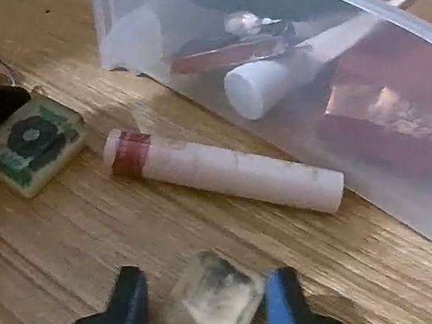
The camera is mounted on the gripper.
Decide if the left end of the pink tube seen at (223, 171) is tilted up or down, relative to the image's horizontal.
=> Up.
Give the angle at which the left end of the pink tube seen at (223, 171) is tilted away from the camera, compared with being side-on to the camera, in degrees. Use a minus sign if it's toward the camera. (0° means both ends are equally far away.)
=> 2
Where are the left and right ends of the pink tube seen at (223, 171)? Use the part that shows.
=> (102, 148) and (343, 195)
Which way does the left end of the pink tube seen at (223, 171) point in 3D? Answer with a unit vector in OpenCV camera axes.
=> (-0.98, -0.19, 0.05)
